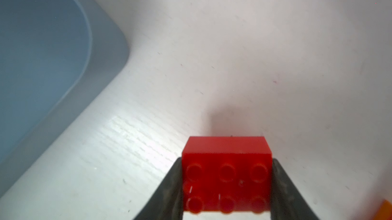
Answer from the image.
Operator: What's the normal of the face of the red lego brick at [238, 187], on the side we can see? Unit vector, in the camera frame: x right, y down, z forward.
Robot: x=-0.15, y=0.21, z=-0.97
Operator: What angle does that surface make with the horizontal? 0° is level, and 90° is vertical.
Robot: 2 deg
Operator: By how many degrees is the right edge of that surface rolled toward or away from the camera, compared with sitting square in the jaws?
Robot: 2 deg away from the camera
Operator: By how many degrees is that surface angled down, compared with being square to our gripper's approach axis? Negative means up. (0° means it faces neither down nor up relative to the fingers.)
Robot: -26
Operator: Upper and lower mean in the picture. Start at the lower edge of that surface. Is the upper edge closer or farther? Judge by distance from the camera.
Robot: closer
